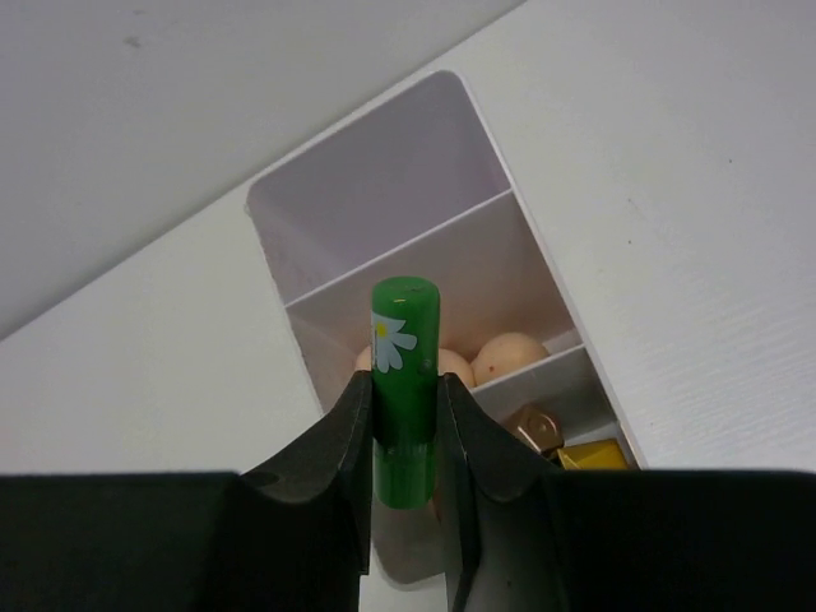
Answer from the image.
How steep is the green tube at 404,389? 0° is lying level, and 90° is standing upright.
39°

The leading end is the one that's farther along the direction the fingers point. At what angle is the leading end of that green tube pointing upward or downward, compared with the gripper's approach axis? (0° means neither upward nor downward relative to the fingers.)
58° upward

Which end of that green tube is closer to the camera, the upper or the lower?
The upper end

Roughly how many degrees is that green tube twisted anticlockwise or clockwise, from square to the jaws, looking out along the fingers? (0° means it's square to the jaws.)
2° clockwise

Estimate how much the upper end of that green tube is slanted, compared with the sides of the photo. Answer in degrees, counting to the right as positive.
1

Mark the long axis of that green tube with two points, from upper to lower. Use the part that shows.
406,277 and 402,508

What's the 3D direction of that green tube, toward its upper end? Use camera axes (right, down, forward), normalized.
x=0.02, y=-0.96, z=-0.28

